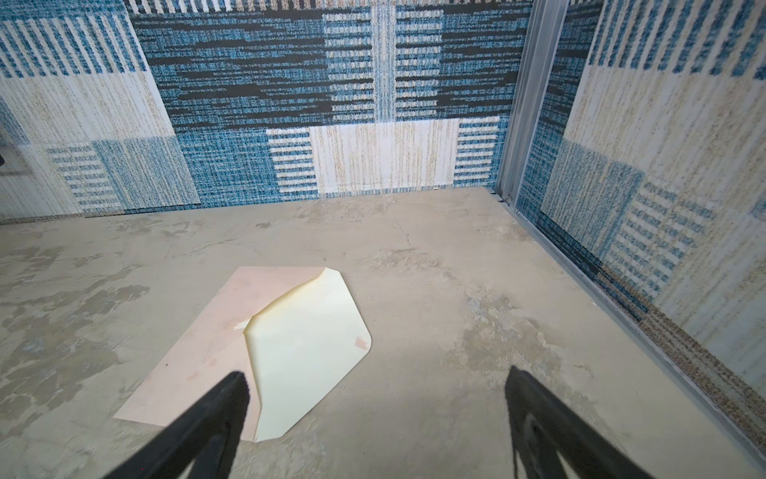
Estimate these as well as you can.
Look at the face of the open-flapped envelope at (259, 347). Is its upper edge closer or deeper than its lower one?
Deeper.
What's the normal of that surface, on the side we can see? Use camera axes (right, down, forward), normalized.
x=-0.02, y=-0.82, z=-0.58
